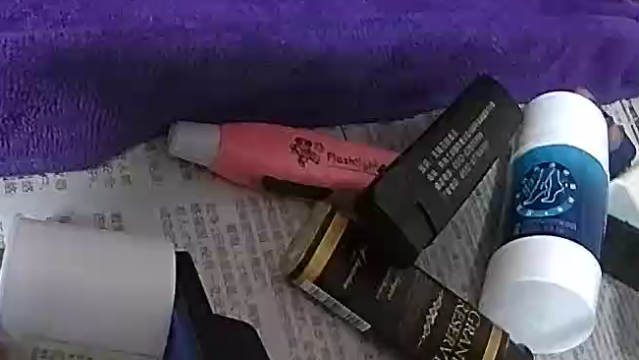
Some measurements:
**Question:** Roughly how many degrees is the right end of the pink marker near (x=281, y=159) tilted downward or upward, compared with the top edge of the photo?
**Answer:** 8 degrees downward

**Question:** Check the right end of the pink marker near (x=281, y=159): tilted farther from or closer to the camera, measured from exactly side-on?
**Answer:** farther from the camera

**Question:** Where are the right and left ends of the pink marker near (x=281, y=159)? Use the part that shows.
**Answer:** (x=393, y=176) and (x=167, y=142)

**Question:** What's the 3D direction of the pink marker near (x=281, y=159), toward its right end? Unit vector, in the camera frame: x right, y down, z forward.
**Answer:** [0.92, 0.13, 0.37]

